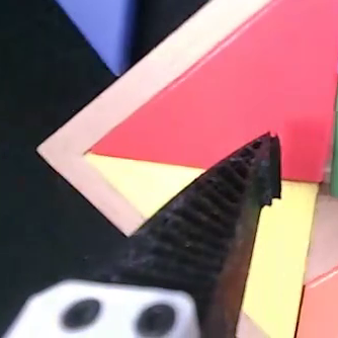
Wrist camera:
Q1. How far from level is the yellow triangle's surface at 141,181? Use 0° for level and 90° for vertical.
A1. 1°

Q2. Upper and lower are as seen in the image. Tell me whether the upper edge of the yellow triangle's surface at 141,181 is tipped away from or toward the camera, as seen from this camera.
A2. toward

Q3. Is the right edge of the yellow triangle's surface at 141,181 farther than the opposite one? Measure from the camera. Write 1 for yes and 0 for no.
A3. 0

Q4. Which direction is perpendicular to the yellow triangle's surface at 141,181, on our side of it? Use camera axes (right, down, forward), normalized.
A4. x=-0.26, y=0.51, z=-0.82

